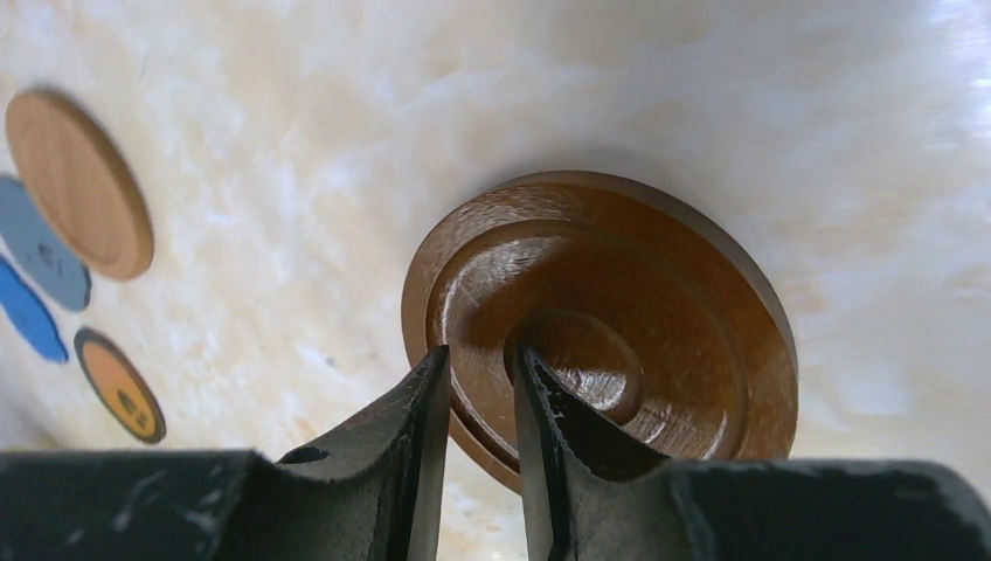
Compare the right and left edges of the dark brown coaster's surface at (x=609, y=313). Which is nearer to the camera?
Right
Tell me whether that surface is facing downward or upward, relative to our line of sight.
Down
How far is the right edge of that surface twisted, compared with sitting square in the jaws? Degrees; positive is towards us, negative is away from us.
28
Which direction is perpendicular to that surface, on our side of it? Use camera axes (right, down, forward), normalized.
(-0.46, 0.38, -0.80)
